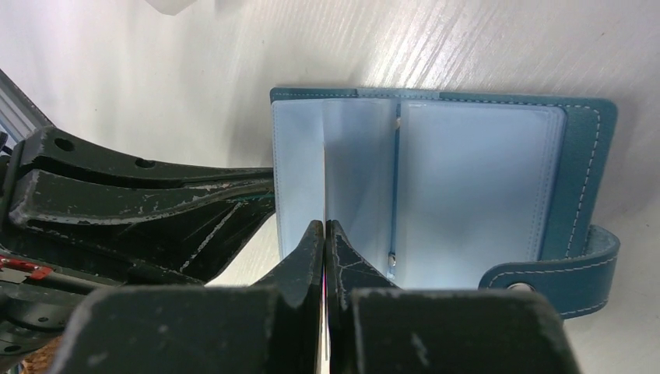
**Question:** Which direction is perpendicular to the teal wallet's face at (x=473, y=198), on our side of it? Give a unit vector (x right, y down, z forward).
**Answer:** (-0.57, 0.27, -0.77)

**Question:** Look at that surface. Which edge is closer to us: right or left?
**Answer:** the right edge

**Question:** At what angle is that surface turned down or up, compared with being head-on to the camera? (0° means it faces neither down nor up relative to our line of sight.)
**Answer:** 18° down

